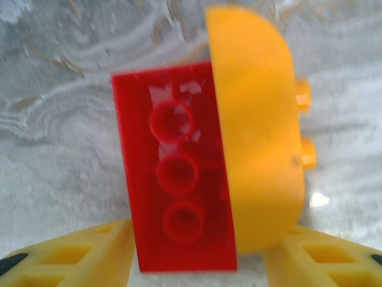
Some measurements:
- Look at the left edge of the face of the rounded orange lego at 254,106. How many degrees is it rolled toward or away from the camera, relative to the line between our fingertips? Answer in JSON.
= {"direction": "away", "degrees": 2}
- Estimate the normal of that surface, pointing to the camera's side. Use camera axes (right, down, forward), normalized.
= [-0.07, 0.11, -0.99]
